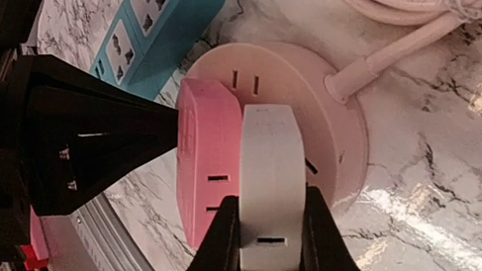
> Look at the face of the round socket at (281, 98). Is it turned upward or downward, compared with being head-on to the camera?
down
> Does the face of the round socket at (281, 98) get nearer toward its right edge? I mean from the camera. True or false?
true
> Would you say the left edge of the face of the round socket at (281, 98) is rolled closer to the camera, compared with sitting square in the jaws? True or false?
false
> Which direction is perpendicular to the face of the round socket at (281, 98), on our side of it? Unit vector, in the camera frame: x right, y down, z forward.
x=-0.70, y=0.21, z=-0.69
